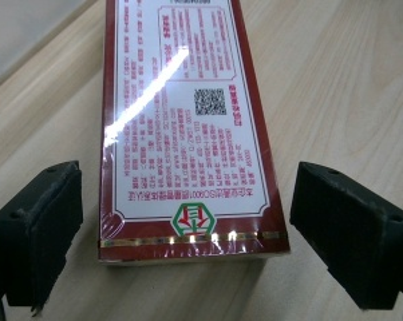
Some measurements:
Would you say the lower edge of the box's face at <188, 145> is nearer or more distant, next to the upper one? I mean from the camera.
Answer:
Nearer.
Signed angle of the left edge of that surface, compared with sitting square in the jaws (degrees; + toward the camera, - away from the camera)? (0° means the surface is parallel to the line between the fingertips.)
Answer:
2
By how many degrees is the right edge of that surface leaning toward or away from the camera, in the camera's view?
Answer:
Away by 7 deg.
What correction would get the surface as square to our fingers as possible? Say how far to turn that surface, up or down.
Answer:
Turn it down by 39 deg.
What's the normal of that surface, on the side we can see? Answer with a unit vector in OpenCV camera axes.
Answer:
x=0.15, y=-0.36, z=-0.92
